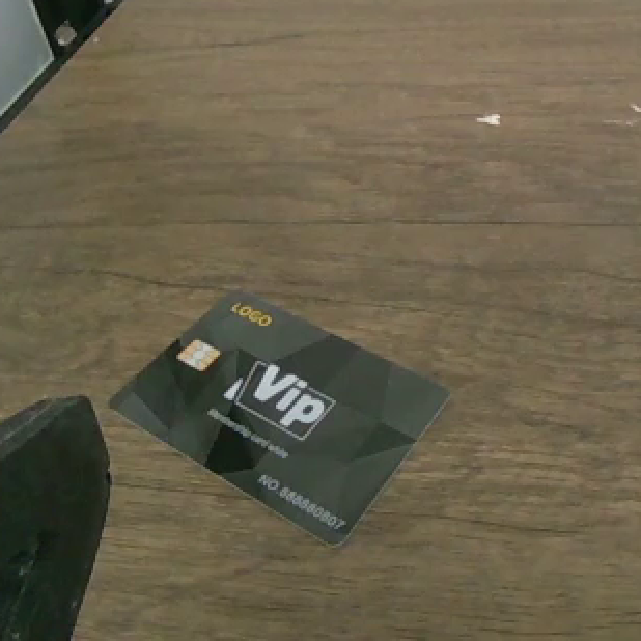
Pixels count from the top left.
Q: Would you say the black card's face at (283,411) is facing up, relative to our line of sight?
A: Yes.
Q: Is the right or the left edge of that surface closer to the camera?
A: Right.
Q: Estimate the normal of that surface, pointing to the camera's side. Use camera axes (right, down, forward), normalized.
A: (-0.15, -0.68, -0.72)
